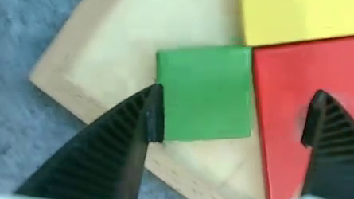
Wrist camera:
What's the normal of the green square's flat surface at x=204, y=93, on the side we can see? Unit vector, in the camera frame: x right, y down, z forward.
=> x=-0.05, y=0.31, z=-0.95
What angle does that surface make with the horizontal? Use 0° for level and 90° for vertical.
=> 1°
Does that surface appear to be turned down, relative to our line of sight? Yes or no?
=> yes
